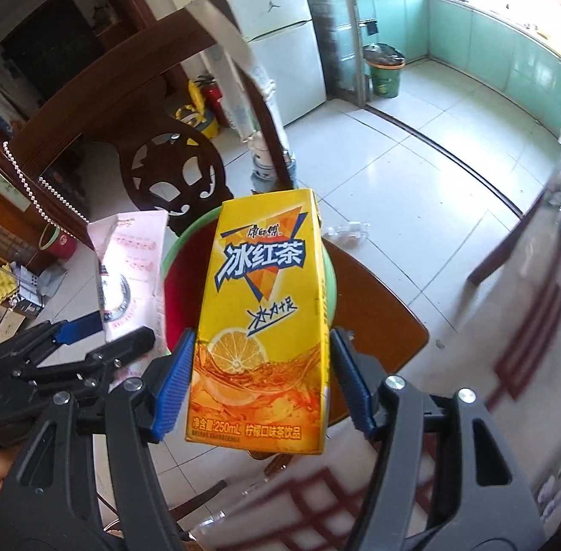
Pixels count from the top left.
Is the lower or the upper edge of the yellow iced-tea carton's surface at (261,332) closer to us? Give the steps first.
Normal (right, down, forward): x=-0.16, y=-0.45, z=-0.88
Result: the lower edge
